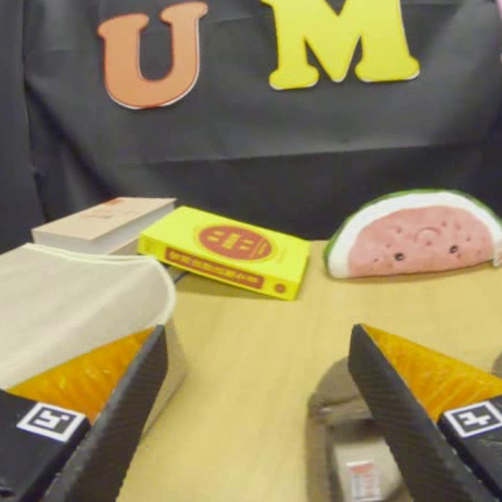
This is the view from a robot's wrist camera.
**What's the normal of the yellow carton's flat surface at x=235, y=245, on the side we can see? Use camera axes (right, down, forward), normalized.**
x=0.19, y=-0.84, z=-0.50

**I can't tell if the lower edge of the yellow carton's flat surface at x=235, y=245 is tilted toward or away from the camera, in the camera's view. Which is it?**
toward

